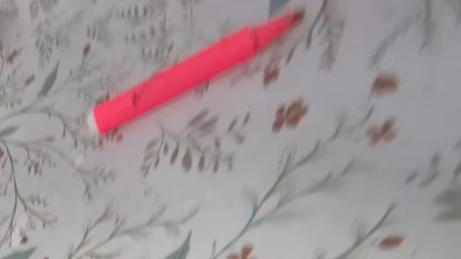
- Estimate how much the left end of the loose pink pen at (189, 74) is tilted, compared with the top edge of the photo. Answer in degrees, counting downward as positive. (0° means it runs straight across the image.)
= 28
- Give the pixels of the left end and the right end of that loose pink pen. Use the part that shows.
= (94, 125) and (302, 13)
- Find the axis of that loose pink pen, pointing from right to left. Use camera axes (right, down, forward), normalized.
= x=-0.95, y=0.32, z=-0.02
